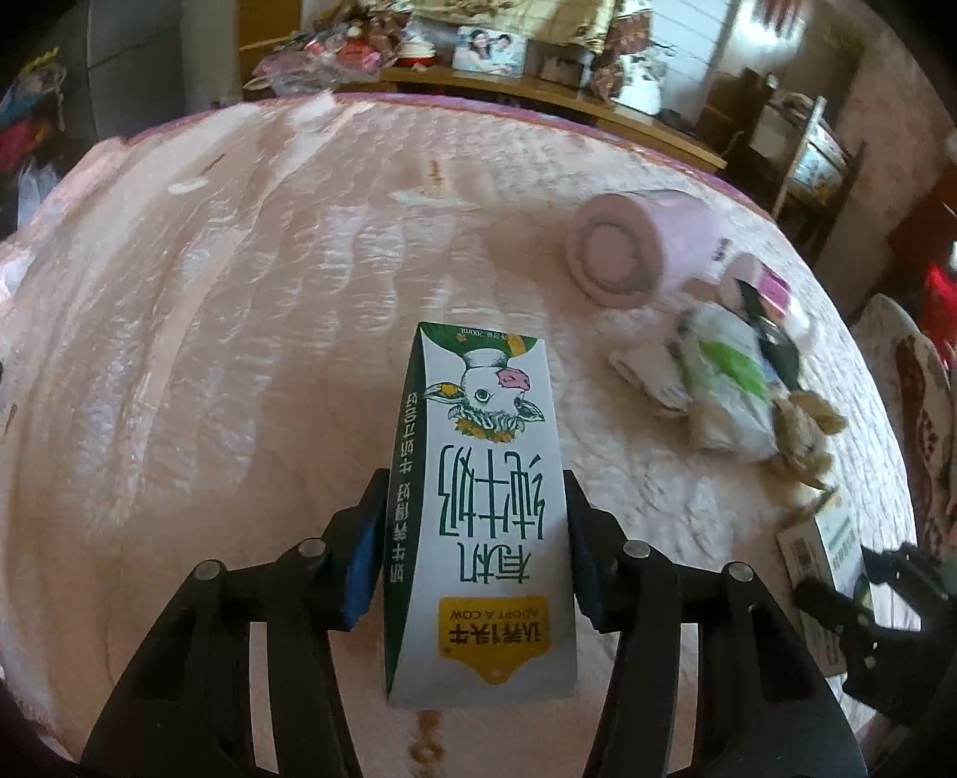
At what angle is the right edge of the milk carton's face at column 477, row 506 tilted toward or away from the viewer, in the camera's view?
Away from the viewer by 12 deg
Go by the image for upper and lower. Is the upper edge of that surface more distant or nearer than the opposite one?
More distant
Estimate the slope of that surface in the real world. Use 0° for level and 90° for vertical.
3 deg
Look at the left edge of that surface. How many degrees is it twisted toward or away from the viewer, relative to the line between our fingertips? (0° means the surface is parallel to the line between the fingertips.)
Toward the viewer by 10 deg
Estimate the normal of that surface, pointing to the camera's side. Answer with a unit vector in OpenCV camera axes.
x=0.20, y=-0.57, z=-0.80
